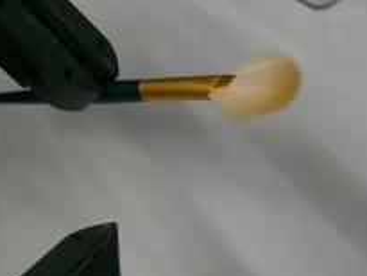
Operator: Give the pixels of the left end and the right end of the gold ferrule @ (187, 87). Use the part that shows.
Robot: (139, 92) and (234, 83)
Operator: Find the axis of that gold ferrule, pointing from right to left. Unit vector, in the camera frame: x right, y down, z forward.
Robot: x=-0.79, y=0.02, z=0.61
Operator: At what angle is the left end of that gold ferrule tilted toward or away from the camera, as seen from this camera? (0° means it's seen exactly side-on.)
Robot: away by 37 degrees
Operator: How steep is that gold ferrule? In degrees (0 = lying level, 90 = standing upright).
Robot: 13 degrees
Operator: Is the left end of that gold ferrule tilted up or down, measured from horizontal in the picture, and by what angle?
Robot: down by 5 degrees
